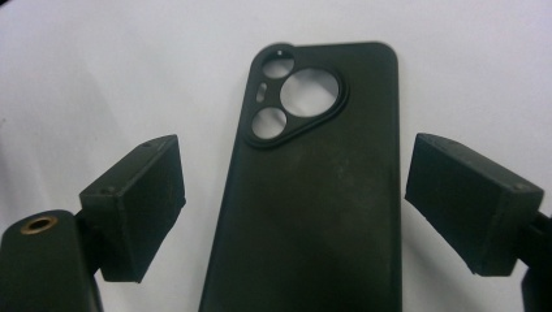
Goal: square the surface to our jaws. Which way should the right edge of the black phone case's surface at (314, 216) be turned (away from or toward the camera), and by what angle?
Turn it 15° away from the camera.
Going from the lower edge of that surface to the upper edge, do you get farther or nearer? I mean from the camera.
Farther.
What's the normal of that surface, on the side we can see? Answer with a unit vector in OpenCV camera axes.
x=-0.25, y=-0.40, z=-0.88
